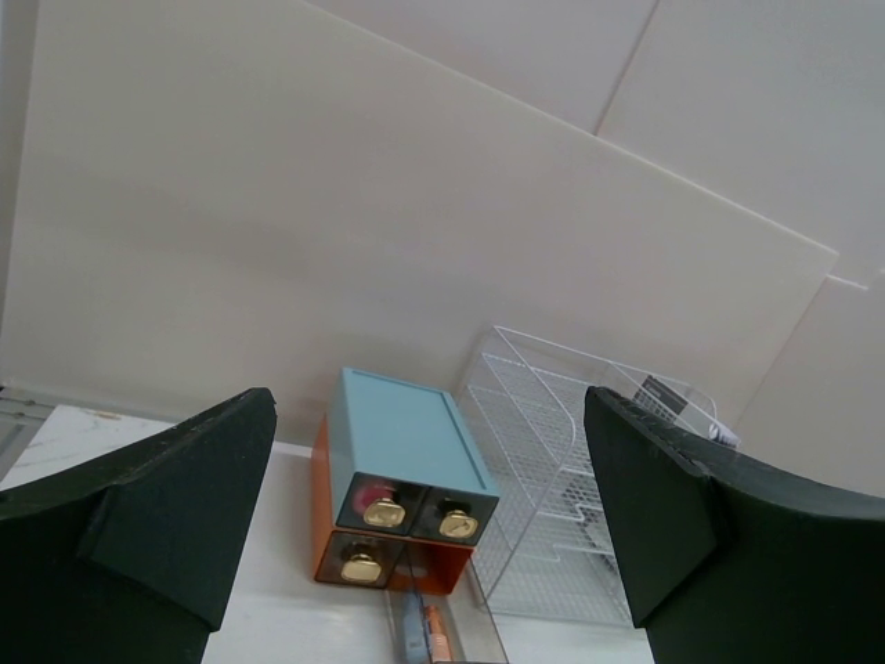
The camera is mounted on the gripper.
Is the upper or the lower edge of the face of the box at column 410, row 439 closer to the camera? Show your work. Normal (right, down, forward): [0.36, -0.89, -0.29]
Result: the lower edge
